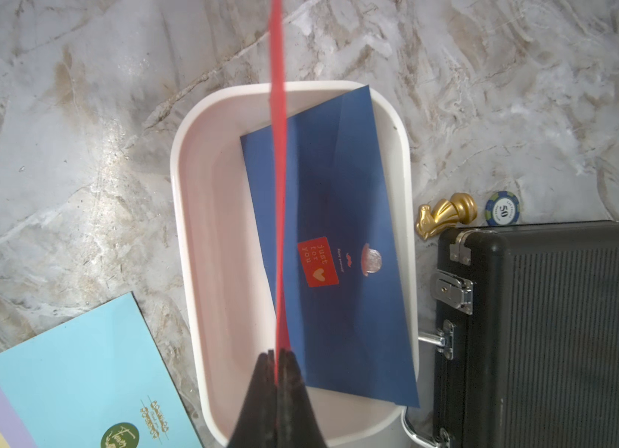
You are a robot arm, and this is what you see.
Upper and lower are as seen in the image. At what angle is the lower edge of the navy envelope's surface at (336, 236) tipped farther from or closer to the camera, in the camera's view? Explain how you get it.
Normal (right, down, forward): x=-0.15, y=0.22, z=-0.96
Result: 16 deg farther
